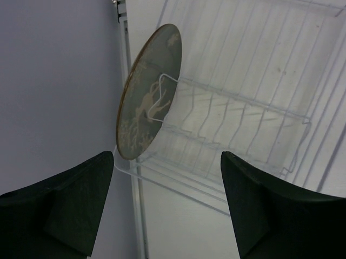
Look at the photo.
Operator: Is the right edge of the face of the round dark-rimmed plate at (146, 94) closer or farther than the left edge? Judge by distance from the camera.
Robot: farther
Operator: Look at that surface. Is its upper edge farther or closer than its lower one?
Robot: closer
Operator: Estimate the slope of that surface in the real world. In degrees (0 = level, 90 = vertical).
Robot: 89 degrees
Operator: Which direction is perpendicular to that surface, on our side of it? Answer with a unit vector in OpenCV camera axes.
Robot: [0.91, 0.37, -0.20]
